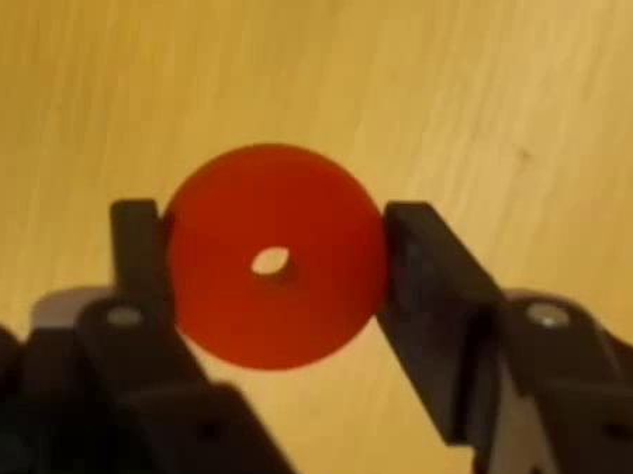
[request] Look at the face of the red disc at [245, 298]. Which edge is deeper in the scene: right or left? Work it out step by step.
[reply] Normal (right, down, forward): x=0.25, y=0.24, z=-0.94
Result: the right edge
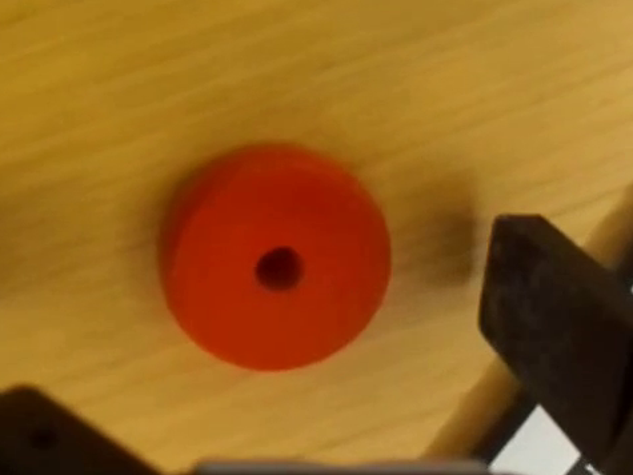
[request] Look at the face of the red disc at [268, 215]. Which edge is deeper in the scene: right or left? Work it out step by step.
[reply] Normal (right, down, forward): x=0.27, y=0.37, z=-0.89
Result: the right edge
